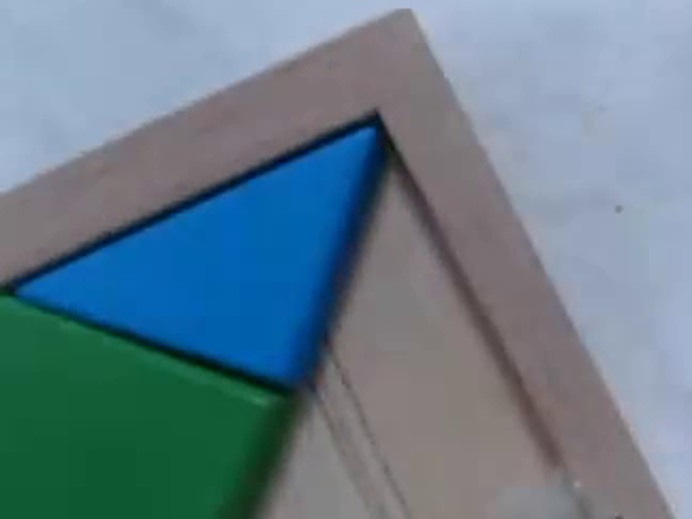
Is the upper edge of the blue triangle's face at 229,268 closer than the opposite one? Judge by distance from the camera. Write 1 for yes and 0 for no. 0
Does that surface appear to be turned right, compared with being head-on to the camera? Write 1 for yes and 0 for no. 0
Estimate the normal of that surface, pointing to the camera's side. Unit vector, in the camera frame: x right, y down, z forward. (-0.22, -0.18, -0.96)
